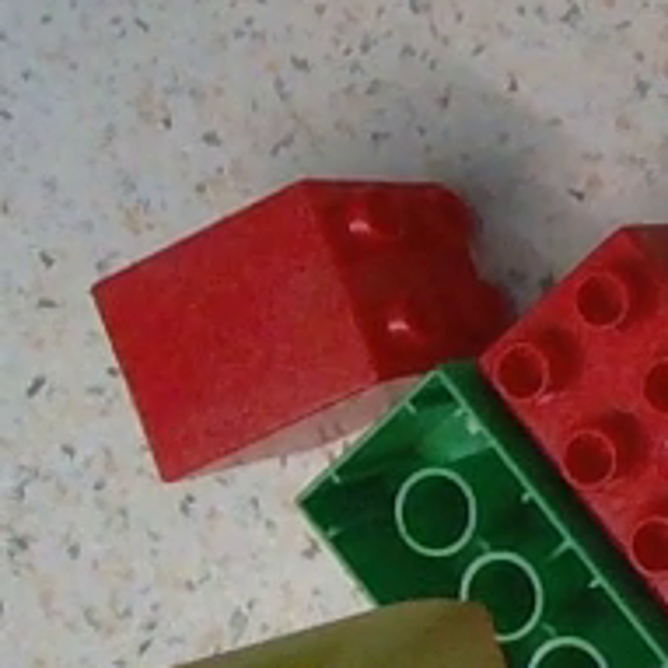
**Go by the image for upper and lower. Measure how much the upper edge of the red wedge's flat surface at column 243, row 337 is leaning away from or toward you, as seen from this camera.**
5 deg toward

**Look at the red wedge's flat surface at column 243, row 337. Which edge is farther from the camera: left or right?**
left

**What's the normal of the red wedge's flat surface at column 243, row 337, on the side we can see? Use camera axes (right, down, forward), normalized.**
[-0.61, 0.07, -0.79]

